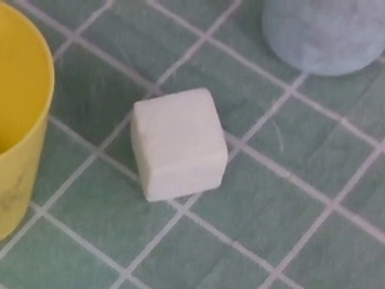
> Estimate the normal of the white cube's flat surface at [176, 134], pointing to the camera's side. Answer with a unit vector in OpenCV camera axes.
[0.13, -0.50, -0.86]
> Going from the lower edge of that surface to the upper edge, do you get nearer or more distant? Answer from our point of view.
more distant
